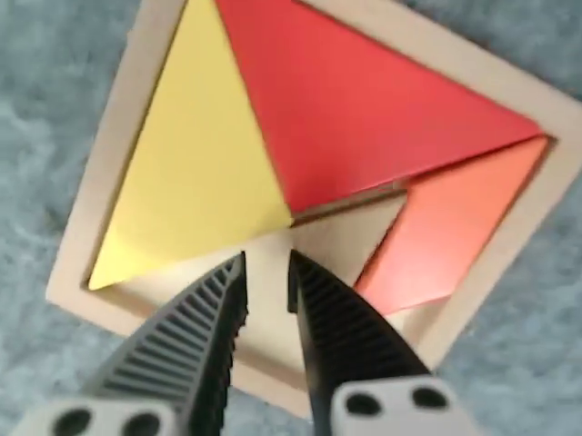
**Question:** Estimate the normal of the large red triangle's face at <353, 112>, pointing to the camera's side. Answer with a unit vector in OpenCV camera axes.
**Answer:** (-0.07, 0.35, -0.94)

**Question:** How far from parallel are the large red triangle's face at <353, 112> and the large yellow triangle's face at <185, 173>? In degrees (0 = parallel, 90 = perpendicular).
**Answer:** 1°

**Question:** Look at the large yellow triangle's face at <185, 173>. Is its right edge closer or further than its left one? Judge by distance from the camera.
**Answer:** Closer

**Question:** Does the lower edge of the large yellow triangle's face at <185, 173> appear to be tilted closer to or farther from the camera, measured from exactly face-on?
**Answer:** Farther from the camera

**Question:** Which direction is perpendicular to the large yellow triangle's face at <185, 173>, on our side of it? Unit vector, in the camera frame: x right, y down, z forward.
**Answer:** (-0.07, 0.36, -0.93)

